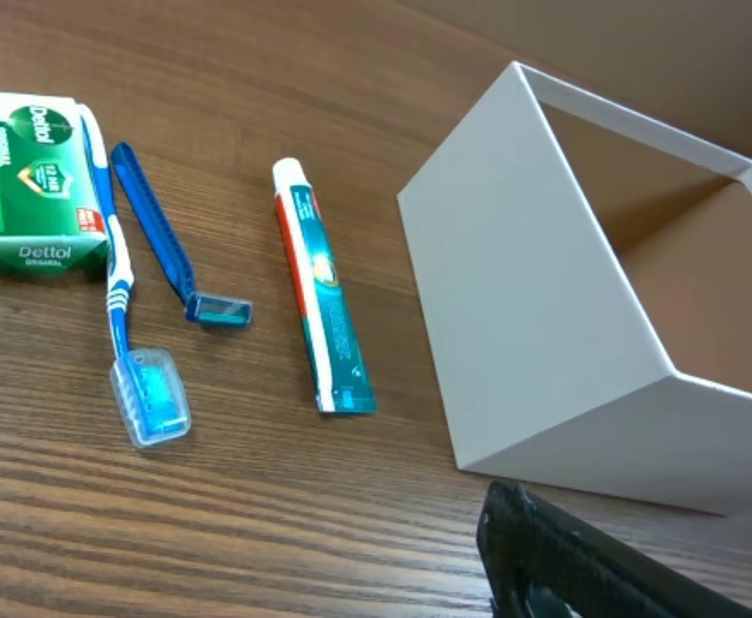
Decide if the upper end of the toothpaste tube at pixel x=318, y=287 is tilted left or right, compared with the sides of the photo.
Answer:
left
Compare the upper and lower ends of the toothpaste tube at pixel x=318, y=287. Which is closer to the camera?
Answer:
the lower end
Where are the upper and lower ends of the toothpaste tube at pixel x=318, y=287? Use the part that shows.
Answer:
x=284, y=159 and x=352, y=415
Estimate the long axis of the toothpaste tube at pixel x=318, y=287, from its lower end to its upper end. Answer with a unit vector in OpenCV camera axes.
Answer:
[-0.27, -0.89, 0.36]
